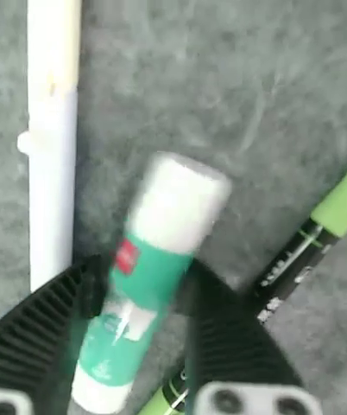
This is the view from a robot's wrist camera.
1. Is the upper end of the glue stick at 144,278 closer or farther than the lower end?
Closer.
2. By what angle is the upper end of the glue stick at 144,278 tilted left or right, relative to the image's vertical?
23 degrees right.
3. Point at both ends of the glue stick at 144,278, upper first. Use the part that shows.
193,160 and 89,411
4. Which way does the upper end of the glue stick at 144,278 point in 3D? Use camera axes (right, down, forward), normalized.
[0.37, -0.88, -0.29]
